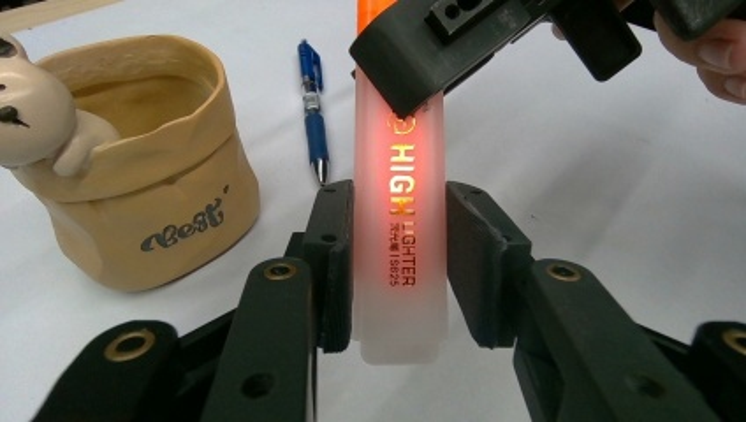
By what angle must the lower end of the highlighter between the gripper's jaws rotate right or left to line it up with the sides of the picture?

Turn it right by 1°.

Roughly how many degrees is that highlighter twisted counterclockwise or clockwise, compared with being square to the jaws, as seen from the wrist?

Clockwise by 1°.

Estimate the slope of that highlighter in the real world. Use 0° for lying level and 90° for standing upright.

43°.

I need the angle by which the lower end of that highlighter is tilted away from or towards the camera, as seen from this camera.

Away by 6°.

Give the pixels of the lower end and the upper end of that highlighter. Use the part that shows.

(x=395, y=363) and (x=400, y=66)

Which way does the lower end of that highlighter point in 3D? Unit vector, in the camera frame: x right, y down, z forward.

x=-0.01, y=1.00, z=0.08

